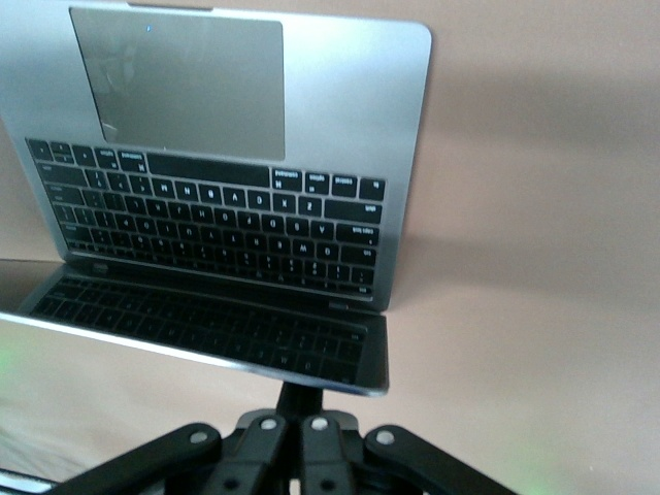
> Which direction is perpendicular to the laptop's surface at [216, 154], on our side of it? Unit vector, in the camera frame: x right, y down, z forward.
(-0.19, 0.53, -0.83)
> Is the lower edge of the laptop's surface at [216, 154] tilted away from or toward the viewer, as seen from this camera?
away
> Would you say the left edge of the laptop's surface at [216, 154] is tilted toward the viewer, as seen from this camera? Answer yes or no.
no
